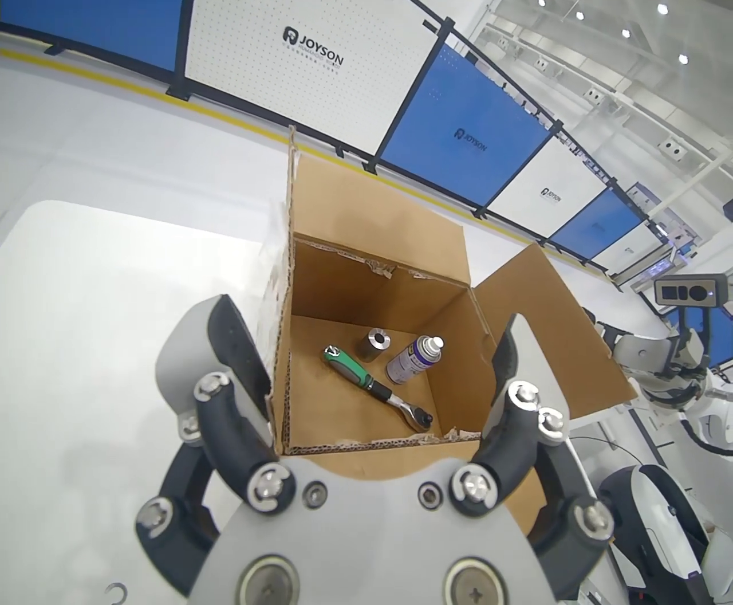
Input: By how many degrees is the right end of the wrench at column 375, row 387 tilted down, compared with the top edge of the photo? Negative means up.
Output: 36
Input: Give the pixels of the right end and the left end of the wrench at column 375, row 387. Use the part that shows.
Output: column 430, row 427 and column 324, row 349
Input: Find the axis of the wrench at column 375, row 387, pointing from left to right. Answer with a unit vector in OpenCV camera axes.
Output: x=0.79, y=0.61, z=0.07
